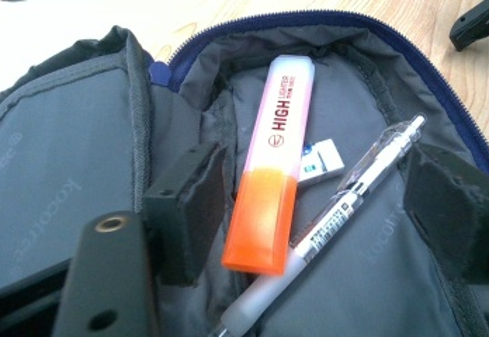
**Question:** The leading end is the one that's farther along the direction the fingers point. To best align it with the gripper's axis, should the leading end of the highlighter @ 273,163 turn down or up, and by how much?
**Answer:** turn it 42° down

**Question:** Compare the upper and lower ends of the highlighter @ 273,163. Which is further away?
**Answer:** upper

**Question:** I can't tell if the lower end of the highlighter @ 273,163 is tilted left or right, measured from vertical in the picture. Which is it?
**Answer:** left

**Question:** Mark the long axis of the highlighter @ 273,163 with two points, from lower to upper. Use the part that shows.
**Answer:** 252,273 and 293,53

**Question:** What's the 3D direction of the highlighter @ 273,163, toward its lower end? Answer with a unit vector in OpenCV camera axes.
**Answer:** [-0.20, 0.86, -0.48]

